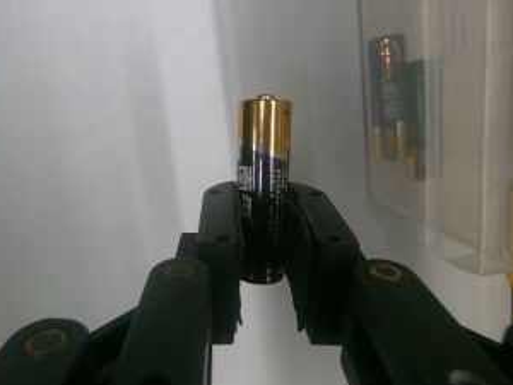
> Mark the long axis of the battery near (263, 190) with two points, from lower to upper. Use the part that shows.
(261, 283) and (265, 94)
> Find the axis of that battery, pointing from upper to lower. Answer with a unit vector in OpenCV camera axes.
x=-0.02, y=0.97, z=0.24
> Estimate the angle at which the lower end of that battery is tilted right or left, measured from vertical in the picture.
1° left
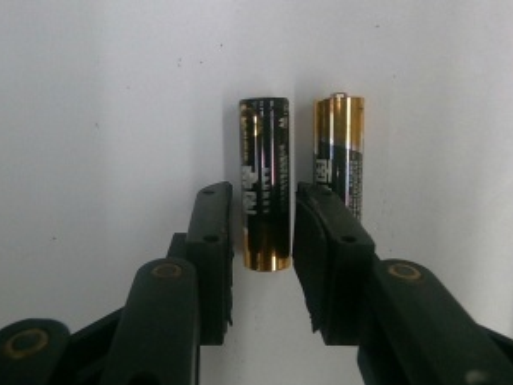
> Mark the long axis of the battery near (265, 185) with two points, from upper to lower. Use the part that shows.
(262, 99) and (268, 271)
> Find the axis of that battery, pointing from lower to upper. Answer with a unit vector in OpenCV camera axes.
x=-0.04, y=-0.99, z=-0.15
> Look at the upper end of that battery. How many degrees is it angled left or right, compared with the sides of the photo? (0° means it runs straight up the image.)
2° left
